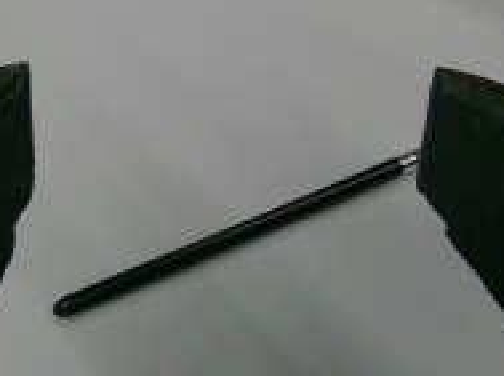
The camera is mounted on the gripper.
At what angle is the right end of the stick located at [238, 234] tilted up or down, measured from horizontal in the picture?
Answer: 23 degrees up
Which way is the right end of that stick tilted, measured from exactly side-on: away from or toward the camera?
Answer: away from the camera
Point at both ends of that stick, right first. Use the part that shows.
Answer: [420, 157] and [54, 312]
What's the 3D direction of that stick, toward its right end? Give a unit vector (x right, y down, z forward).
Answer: [0.90, -0.38, 0.20]
